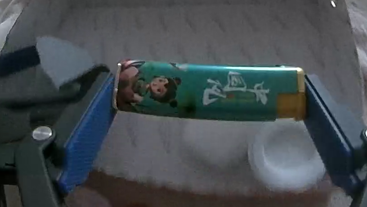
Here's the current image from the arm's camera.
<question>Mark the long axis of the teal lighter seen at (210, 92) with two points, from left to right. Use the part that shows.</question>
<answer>(114, 81) and (306, 97)</answer>
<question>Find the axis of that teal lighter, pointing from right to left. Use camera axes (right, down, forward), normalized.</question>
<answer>(-0.98, -0.11, 0.17)</answer>
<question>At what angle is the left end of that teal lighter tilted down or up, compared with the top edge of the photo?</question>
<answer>Up by 5 degrees</answer>
